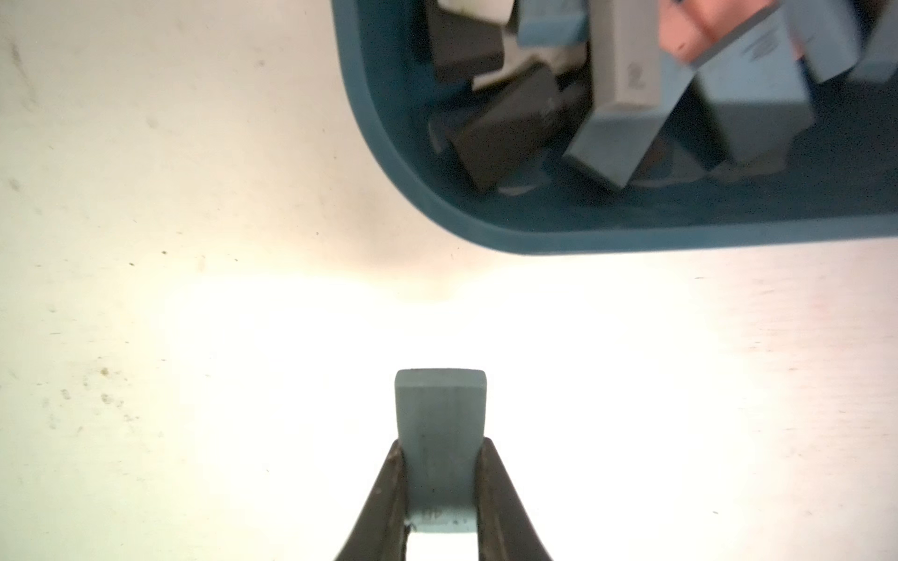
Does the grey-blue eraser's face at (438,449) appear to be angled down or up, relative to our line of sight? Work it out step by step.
Normal (right, down, forward): [0.08, 0.15, -0.98]
Result: down

